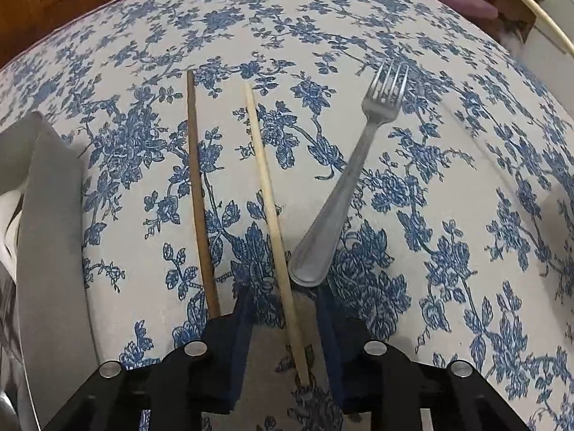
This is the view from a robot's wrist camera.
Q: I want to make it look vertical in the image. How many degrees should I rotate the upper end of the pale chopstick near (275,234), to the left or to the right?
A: Turn it right by 11 deg.
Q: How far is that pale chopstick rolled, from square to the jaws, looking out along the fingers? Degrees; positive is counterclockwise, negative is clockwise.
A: 14
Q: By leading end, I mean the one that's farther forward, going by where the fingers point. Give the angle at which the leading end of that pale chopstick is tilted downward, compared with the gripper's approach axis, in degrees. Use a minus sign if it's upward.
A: -50
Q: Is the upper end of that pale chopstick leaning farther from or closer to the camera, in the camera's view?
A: Farther.
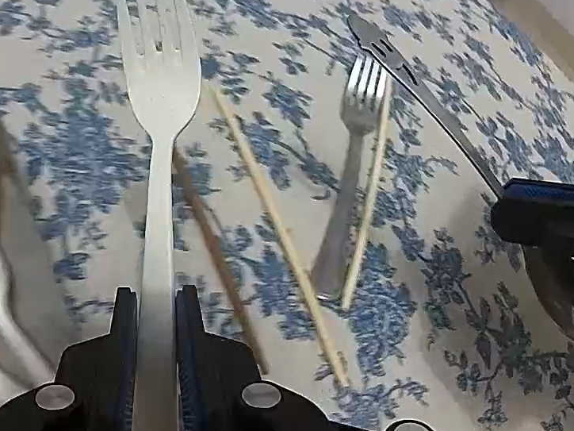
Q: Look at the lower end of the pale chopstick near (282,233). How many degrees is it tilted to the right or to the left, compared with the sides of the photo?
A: Right by 23 deg.
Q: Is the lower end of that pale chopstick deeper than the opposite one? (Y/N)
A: N
